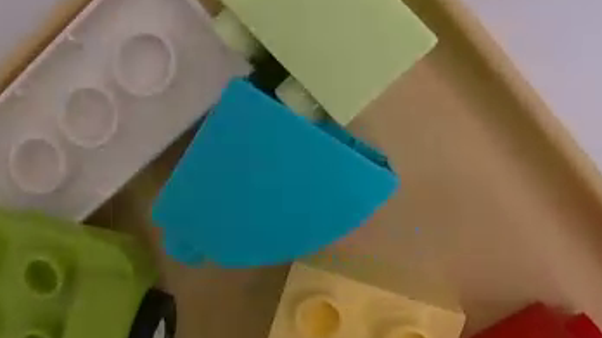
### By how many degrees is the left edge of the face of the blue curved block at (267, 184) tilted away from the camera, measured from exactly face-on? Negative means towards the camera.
7

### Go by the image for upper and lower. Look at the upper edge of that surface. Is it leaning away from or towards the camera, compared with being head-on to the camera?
Towards

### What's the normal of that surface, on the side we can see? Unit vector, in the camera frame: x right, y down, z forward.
(-0.08, 0.16, -0.98)

